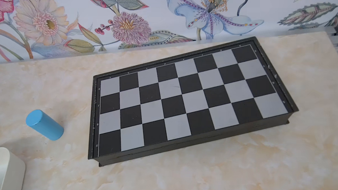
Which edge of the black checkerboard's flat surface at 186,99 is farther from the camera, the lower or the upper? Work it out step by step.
Normal (right, down, forward): x=-0.15, y=-0.58, z=-0.80
Result: Upper.
